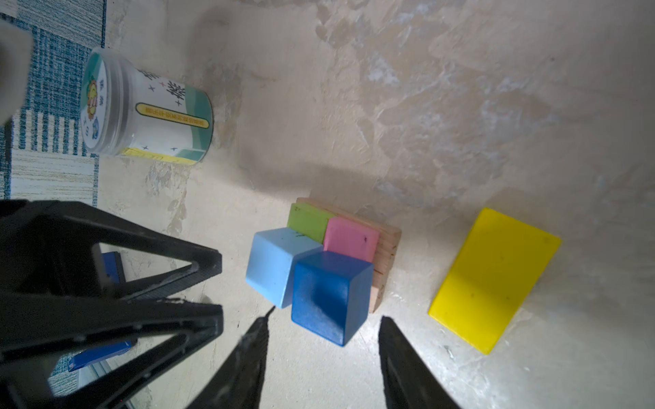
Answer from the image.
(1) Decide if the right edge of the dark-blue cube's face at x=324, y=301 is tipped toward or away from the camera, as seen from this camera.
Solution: Toward the camera
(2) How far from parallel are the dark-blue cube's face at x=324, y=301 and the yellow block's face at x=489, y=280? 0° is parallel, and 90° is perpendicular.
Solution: 2 deg
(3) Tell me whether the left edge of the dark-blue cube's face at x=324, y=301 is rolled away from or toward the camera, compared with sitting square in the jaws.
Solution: Away from the camera
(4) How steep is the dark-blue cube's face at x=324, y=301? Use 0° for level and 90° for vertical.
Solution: 2 deg
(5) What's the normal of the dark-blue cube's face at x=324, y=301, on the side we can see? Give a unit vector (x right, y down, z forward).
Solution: [-0.50, 0.01, -0.87]
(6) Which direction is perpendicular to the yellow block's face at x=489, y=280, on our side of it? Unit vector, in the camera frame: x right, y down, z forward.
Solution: [-0.53, 0.02, -0.84]
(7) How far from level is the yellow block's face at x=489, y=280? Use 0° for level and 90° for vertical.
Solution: 1 deg
